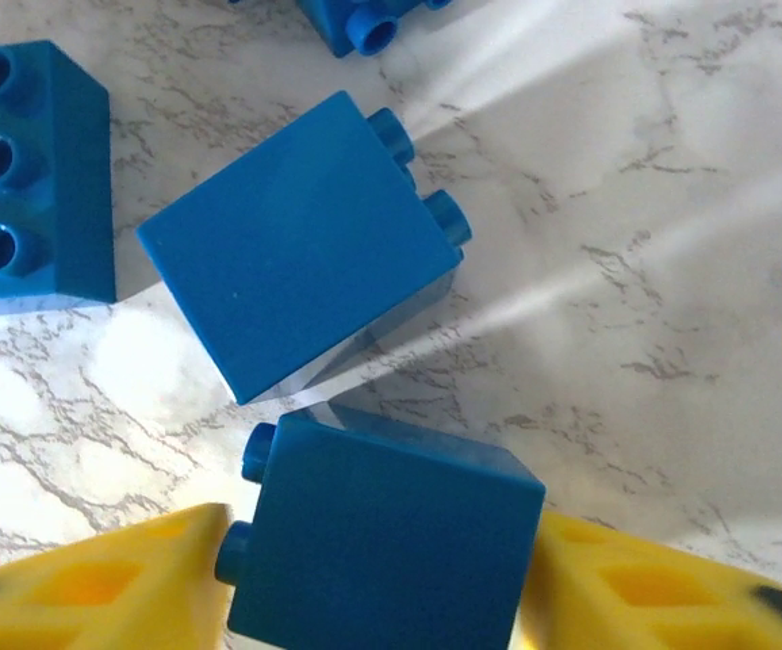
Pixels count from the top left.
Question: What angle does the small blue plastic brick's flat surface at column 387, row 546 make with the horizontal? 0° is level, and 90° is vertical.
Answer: 4°

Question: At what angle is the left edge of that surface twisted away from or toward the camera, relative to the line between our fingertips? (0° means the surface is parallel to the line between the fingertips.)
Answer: 1° away

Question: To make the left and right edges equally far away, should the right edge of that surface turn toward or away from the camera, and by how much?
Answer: 0°

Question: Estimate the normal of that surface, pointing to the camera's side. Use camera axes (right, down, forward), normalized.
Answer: [0.00, -0.09, -1.00]

